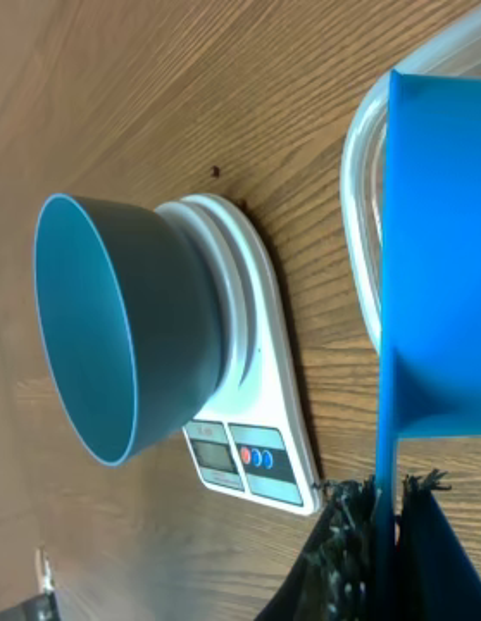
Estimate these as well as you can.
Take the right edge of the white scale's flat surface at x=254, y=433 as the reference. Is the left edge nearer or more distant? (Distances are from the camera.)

More distant

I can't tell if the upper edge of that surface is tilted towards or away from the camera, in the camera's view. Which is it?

Towards

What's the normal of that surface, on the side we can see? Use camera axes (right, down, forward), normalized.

x=-0.82, y=0.25, z=-0.51

